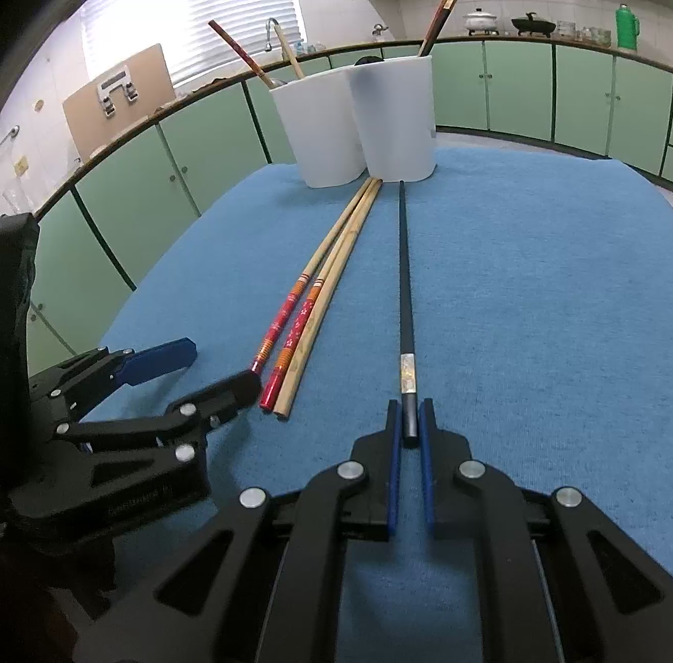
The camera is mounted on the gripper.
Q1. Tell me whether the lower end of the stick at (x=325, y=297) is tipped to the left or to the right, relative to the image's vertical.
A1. To the left.

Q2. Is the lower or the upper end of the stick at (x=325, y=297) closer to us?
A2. The lower end.

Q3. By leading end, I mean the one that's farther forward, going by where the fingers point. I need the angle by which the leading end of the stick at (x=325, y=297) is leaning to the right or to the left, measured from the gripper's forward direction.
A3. To the right by 9 degrees.

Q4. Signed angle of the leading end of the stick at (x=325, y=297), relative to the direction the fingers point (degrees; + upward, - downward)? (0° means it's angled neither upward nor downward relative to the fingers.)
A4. 37

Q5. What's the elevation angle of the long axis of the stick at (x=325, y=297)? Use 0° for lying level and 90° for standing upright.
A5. 0 degrees.

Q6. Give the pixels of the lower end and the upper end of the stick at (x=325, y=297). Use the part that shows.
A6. (x=279, y=418) and (x=380, y=180)

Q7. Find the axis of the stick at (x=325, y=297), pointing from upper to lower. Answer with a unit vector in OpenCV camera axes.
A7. [-0.27, 0.78, -0.57]

